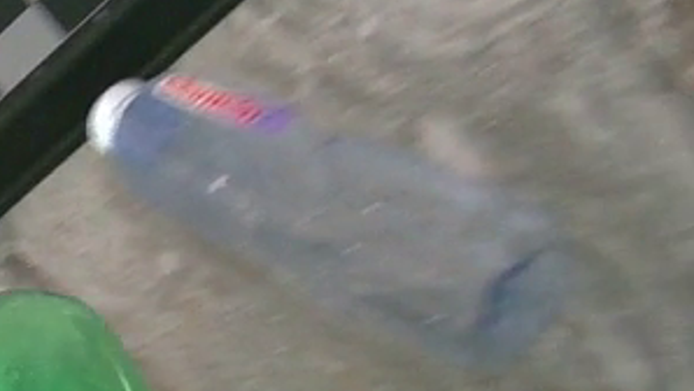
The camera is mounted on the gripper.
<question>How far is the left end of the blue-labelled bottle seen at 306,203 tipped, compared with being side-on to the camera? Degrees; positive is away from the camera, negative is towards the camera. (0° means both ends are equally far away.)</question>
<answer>31</answer>
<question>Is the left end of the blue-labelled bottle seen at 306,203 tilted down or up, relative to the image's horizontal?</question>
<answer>up</answer>
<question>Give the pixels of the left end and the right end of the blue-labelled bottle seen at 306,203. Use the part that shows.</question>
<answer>95,103 and 552,319</answer>
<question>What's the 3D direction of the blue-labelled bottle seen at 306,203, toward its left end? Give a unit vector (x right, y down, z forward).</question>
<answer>x=-0.80, y=-0.38, z=0.46</answer>
